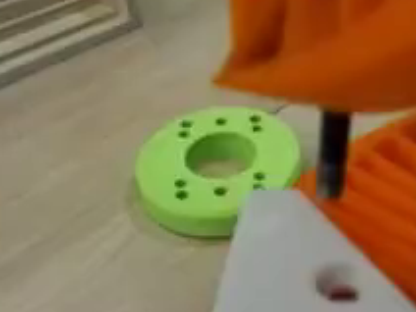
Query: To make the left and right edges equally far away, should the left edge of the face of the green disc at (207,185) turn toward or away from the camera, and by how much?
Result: turn it toward the camera by 11°
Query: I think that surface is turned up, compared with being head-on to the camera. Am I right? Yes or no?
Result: yes
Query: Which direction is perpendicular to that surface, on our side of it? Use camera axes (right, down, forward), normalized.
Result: (-0.12, -0.74, -0.66)
